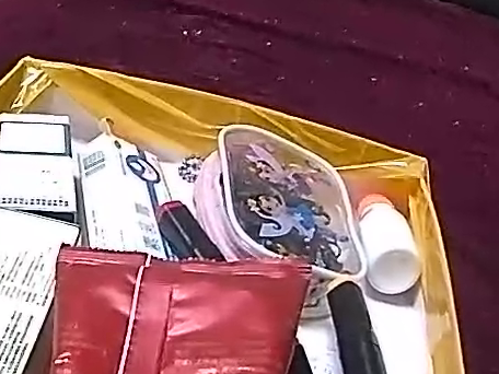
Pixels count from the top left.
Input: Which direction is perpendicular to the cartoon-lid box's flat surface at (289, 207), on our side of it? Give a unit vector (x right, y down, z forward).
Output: (0.41, -0.75, -0.53)
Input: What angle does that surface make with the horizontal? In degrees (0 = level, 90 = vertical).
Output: 11 degrees
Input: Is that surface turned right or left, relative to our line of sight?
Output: right
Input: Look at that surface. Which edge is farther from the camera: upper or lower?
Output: upper
